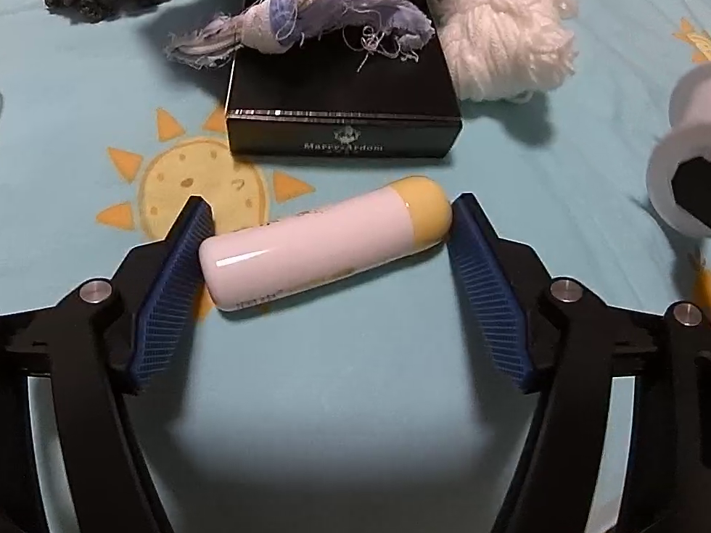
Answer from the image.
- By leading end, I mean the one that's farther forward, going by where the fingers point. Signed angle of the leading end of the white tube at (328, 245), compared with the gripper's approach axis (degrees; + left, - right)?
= -68
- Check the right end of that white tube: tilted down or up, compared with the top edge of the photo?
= up
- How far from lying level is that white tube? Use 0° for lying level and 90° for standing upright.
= 3 degrees
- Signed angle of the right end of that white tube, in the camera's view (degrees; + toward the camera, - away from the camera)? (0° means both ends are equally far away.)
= -14
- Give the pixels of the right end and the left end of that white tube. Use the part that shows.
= (448, 198) and (204, 285)
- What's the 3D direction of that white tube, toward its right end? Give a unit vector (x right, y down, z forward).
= (0.90, -0.36, 0.26)
